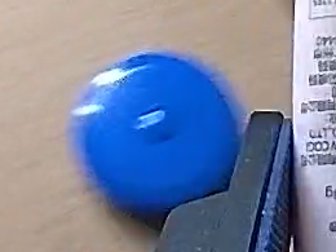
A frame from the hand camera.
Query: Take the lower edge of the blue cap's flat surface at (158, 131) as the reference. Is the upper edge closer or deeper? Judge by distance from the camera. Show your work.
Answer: Normal (right, down, forward): (-0.03, -0.34, -0.94)
Result: deeper
